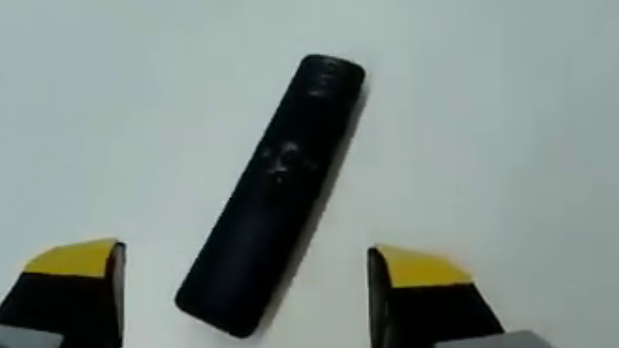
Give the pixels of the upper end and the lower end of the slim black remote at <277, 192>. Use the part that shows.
<339, 57> and <206, 322>
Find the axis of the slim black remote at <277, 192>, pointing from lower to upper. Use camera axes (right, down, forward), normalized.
[0.38, -0.86, 0.33]
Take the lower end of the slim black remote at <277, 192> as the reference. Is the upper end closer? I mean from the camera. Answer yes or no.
no
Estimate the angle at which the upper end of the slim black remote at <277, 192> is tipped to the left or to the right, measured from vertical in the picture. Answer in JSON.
{"direction": "right", "degrees": 27}
